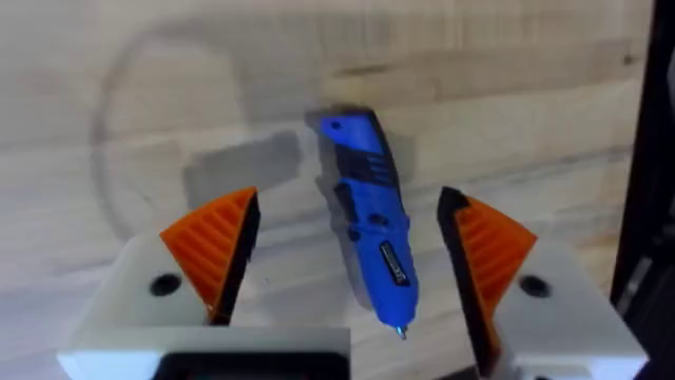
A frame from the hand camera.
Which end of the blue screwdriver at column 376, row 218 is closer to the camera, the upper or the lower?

upper

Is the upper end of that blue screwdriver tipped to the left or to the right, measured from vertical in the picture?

left

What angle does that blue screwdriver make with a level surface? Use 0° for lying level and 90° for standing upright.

4 deg

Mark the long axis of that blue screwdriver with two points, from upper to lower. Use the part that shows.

column 349, row 106 and column 405, row 338

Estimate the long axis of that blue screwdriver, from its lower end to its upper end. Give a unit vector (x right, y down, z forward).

[-0.25, -0.93, -0.27]

